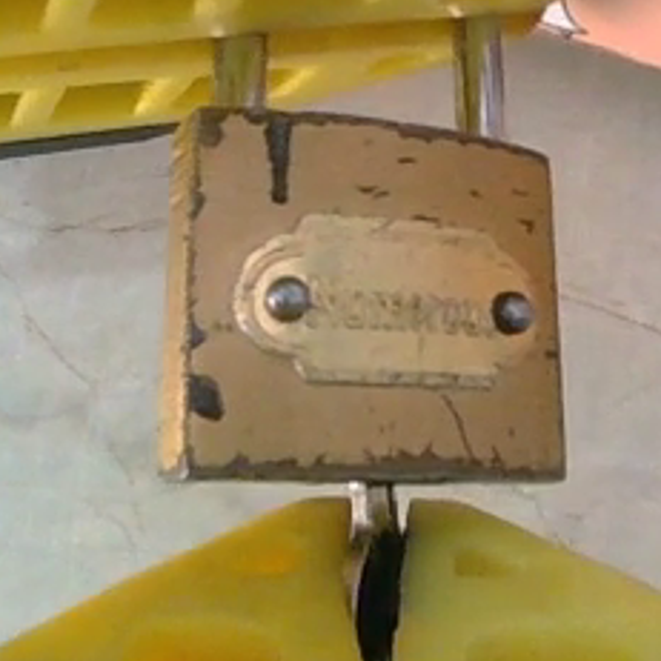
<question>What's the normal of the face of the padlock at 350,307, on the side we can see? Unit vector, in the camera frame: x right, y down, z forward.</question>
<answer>[0.31, -0.13, -0.94]</answer>
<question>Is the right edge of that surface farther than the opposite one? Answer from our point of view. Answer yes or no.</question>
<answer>yes</answer>
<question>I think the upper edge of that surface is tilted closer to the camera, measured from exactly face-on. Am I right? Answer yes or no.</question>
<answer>no</answer>
